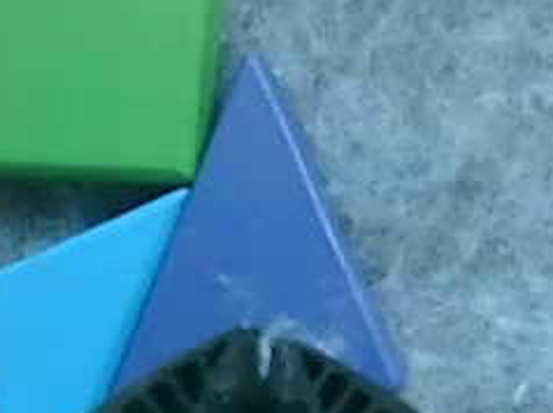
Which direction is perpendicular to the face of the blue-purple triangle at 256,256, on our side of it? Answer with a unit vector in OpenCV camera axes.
[-0.19, -0.10, -0.98]
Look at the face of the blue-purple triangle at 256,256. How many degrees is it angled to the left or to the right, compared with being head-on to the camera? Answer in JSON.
{"direction": "left", "degrees": 12}
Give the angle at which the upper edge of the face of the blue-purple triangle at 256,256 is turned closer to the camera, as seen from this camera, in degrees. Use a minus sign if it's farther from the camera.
-3
